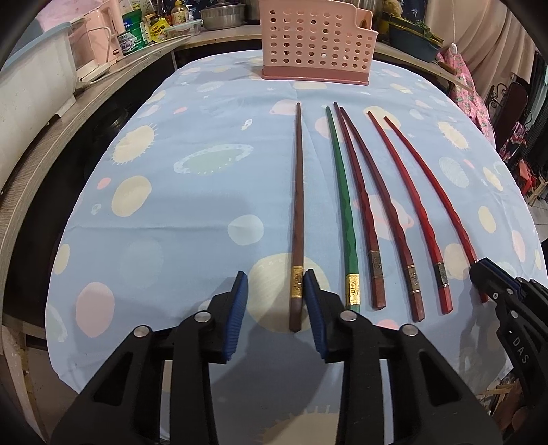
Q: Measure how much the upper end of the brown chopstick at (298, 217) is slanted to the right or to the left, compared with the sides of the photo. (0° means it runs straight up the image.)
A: right by 1 degree
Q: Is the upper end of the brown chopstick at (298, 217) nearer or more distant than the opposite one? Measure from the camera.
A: more distant
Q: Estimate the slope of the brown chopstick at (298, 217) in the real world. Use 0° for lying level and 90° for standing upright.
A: 0 degrees
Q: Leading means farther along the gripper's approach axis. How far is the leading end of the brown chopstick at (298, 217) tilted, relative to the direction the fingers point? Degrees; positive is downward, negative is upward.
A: -45
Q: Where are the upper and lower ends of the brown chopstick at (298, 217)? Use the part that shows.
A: (297, 102) and (294, 332)
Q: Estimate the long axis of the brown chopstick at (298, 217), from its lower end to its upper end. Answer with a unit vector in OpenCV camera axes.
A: x=0.07, y=-0.86, z=0.50
